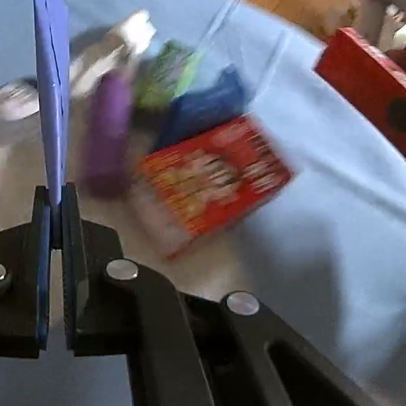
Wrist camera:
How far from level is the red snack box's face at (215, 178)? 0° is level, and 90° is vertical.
3°
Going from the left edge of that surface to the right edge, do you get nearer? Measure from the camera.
no
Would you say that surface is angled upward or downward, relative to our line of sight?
up
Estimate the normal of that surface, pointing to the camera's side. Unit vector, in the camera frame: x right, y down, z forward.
x=0.34, y=-0.44, z=-0.83
